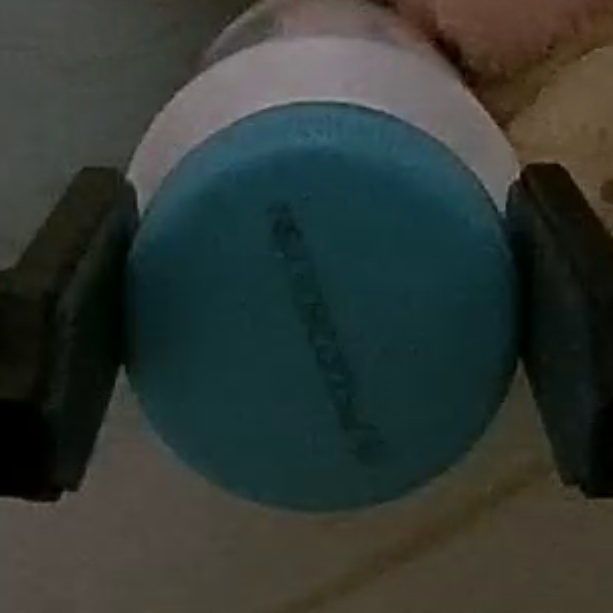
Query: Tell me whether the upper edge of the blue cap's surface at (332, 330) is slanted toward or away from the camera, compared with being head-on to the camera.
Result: Toward.
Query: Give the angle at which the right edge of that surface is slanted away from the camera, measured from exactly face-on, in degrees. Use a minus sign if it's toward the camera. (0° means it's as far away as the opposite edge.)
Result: -3
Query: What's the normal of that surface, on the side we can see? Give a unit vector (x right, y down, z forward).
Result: [-0.06, 0.28, -0.96]
